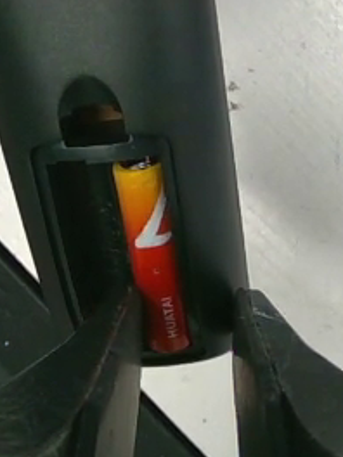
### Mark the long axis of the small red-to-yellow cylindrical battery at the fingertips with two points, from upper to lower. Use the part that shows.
(132, 160) and (173, 352)

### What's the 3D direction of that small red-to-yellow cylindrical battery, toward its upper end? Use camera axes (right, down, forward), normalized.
(-0.17, -0.89, -0.43)

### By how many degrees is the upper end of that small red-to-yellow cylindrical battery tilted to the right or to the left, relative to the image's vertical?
To the left by 12 degrees.

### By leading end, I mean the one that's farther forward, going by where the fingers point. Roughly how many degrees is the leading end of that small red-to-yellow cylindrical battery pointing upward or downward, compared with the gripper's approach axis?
Upward by 65 degrees.

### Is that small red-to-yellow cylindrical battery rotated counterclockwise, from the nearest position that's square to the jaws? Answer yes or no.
Yes.

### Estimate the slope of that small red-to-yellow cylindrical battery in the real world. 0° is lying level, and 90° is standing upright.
15 degrees.

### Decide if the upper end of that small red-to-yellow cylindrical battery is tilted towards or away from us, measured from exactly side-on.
Towards us.

